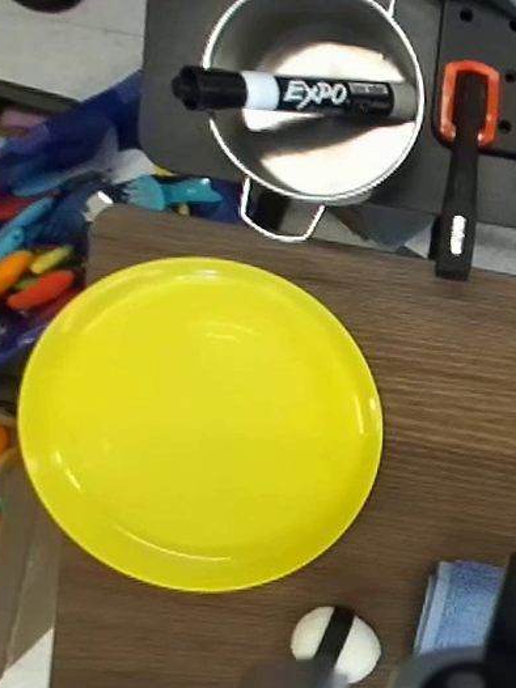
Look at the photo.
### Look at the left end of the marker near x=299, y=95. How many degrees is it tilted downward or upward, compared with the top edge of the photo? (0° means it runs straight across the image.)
5° up

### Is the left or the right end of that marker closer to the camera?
left

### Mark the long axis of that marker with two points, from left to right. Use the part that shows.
x=171, y=84 and x=417, y=104

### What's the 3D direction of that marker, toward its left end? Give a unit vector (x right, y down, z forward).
x=-0.99, y=0.07, z=-0.13

